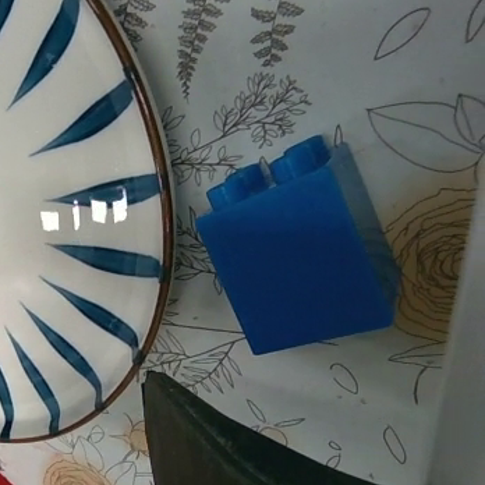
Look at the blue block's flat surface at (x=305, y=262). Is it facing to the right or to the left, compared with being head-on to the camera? Left
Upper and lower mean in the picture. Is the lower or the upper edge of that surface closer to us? Upper
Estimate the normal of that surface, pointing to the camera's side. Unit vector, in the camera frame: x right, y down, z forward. [-0.25, 0.30, -0.92]
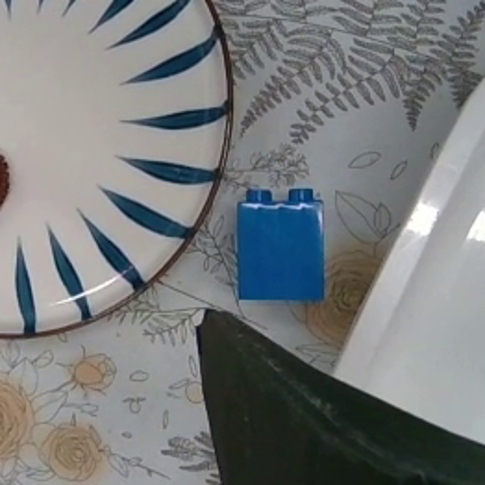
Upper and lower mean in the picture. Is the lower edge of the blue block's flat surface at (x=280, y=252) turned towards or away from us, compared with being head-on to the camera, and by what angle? Away by 2 degrees
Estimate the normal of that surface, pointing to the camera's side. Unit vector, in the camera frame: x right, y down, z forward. [-0.08, 0.02, -1.00]
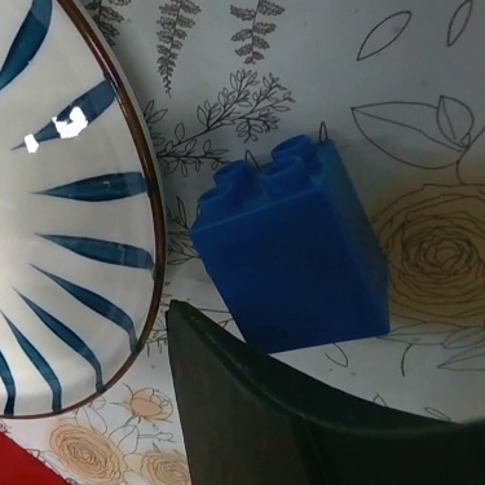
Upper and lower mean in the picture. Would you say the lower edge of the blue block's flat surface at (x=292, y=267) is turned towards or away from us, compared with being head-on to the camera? Away
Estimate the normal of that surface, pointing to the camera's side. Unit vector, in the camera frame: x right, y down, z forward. [-0.19, 0.47, -0.86]
